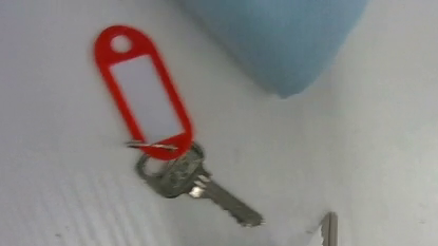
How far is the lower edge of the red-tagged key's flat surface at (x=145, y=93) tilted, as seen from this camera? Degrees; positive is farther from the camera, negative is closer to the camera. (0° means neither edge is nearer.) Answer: -10
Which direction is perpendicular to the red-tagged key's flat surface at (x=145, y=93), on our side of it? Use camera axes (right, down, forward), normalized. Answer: x=0.06, y=-0.11, z=-0.99
